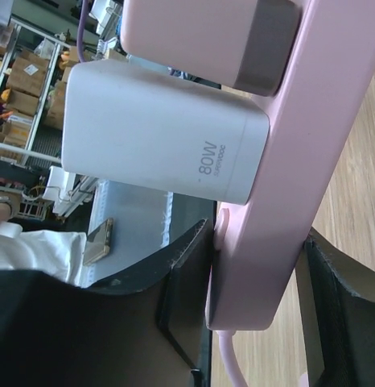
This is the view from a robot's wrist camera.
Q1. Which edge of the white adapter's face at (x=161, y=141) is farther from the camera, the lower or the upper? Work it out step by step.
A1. Normal (right, down, forward): (-0.03, 0.34, -0.94)
Result: Lower.

